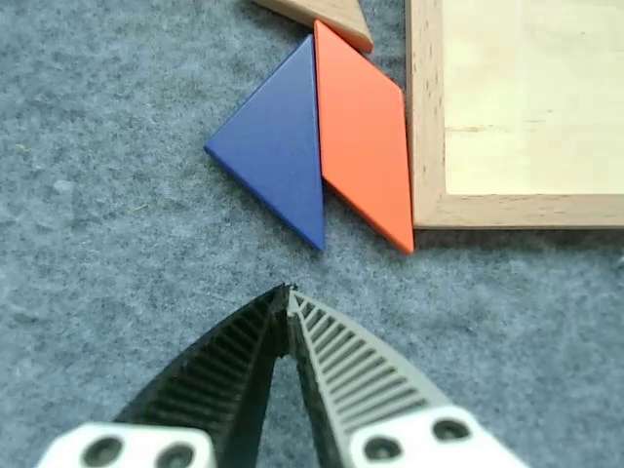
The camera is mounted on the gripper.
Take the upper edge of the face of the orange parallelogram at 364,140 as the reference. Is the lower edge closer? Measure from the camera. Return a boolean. true
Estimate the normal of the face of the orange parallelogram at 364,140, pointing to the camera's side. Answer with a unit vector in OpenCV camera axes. x=0.03, y=-0.09, z=-1.00
